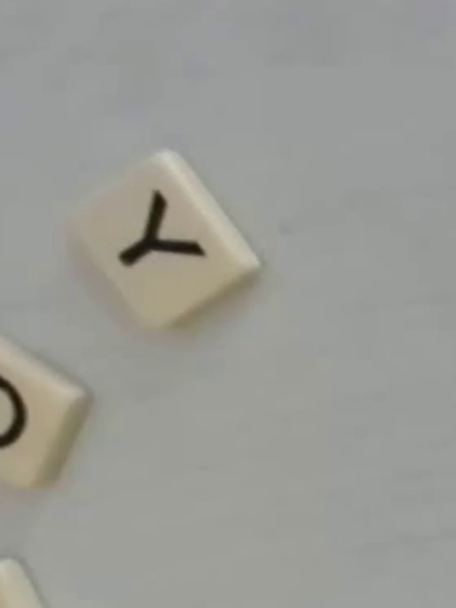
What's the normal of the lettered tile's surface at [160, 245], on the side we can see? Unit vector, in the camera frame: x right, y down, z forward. (-0.53, 0.15, -0.83)
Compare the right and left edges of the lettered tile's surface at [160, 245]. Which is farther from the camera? left
